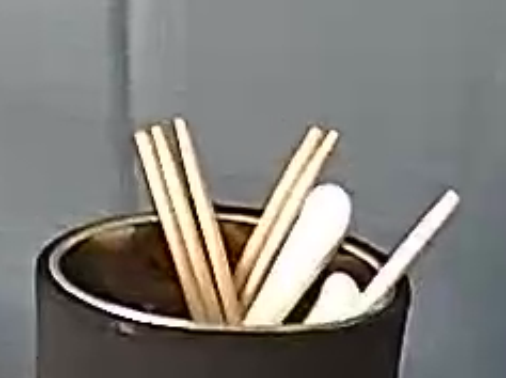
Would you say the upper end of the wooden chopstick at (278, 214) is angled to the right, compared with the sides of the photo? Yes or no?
Yes
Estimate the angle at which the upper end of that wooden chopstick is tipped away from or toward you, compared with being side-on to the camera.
7° away
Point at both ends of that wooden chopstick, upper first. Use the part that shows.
(325, 125) and (232, 304)
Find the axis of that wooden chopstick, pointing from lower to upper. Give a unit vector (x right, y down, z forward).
x=0.43, y=-0.89, z=0.14
